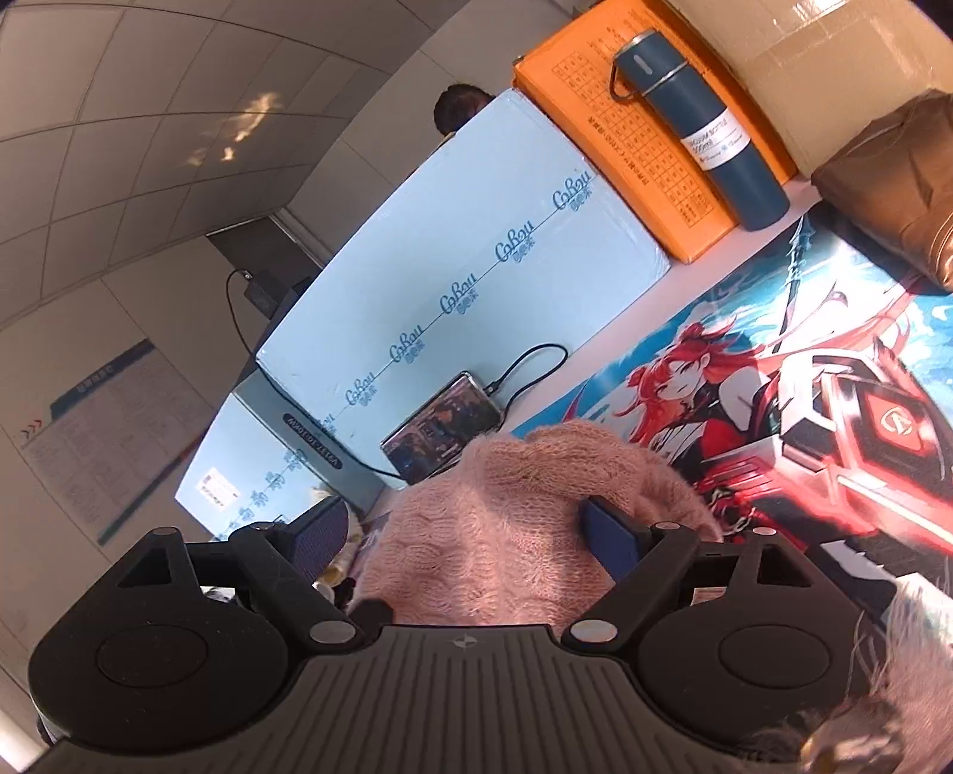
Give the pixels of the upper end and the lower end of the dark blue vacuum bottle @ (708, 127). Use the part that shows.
(630, 41) and (773, 222)
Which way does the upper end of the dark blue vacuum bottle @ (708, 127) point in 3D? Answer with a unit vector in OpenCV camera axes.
x=-0.69, y=-0.68, z=-0.24
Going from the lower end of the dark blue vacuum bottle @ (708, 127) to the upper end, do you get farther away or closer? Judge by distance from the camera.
closer
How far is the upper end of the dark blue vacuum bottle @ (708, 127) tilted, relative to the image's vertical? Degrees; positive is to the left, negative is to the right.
38
